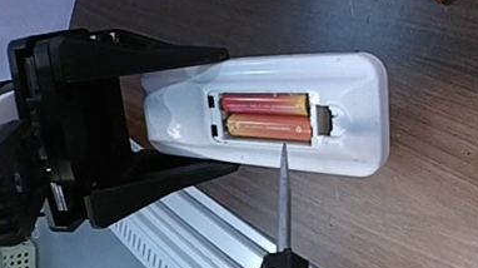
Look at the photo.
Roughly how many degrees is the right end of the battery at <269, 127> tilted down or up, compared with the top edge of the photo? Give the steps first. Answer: Ends: right <312, 130>; left <226, 124>
Result: 4° down
